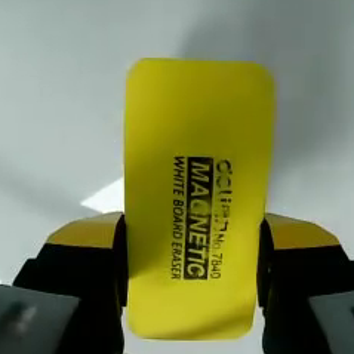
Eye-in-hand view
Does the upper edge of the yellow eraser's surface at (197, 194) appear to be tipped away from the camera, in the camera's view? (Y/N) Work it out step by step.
Normal (right, down, forward): x=-0.05, y=0.21, z=-0.98
Result: N

